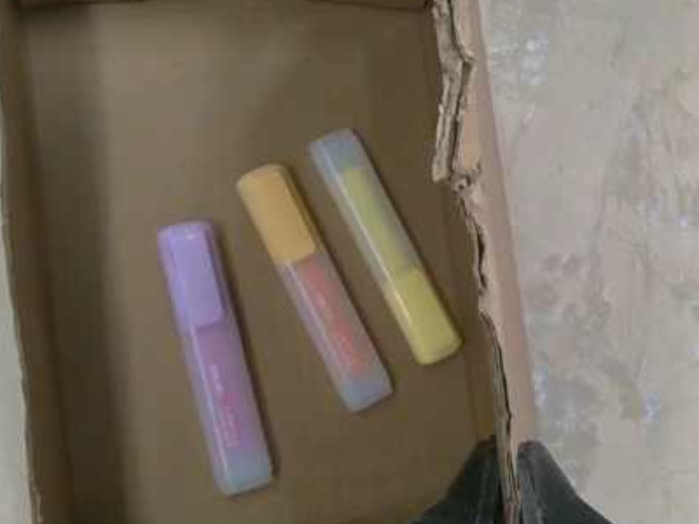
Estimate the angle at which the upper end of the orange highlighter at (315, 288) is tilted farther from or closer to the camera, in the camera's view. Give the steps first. Ends: upper (257, 169); lower (371, 404)
Axis, lower to upper (right, down, forward): x=-0.42, y=-0.91, z=0.04
Result: 2 degrees farther
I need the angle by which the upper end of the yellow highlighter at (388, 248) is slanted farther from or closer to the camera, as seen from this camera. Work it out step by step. Ends: upper (329, 134); lower (444, 358)
Axis, lower to upper (right, down, forward): x=-0.45, y=-0.89, z=0.11
Result: 6 degrees farther
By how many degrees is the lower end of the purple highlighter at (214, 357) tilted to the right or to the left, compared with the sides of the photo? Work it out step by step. Ends: lower (249, 489); upper (180, 223)
Result: 15 degrees right
